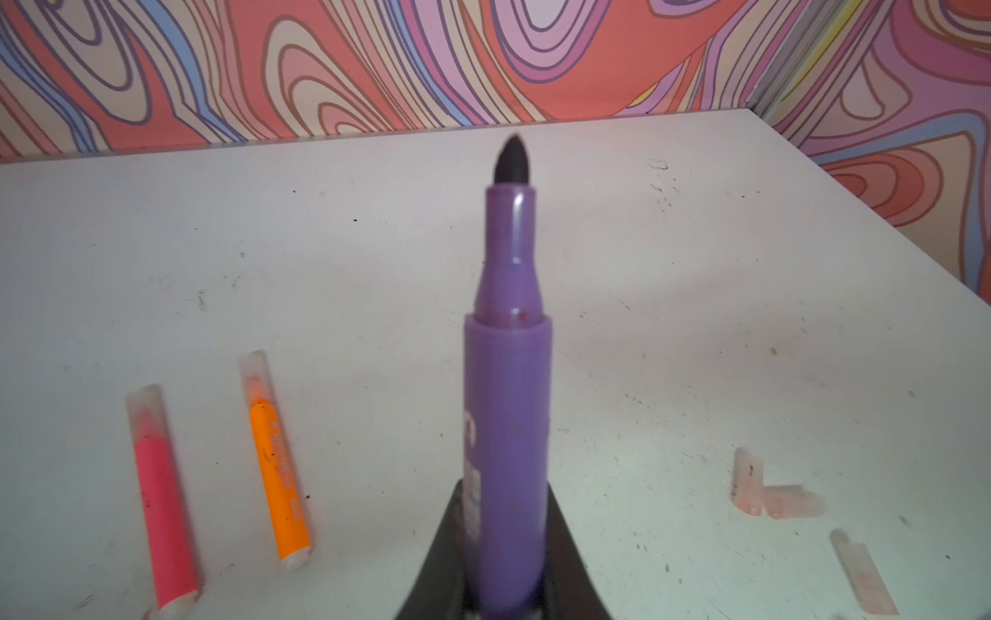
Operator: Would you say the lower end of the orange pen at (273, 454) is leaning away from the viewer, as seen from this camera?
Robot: nope
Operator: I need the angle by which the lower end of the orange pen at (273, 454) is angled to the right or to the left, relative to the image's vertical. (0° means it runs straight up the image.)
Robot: right by 14°
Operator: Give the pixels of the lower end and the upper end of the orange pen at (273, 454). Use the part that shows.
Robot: (300, 565) and (248, 353)
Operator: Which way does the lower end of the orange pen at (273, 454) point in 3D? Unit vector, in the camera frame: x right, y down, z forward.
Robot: (0.53, 0.71, -0.46)
